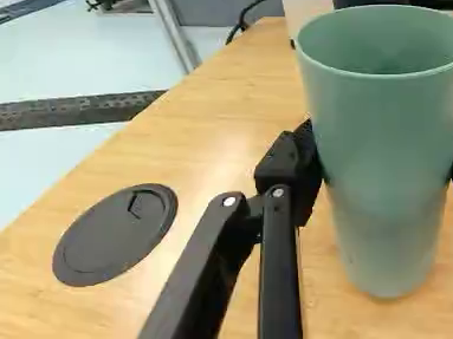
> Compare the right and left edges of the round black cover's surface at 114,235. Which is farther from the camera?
Left
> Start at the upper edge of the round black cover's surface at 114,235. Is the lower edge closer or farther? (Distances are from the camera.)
Closer
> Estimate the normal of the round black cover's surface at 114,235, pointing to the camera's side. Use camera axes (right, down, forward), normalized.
x=-0.35, y=-0.65, z=-0.68
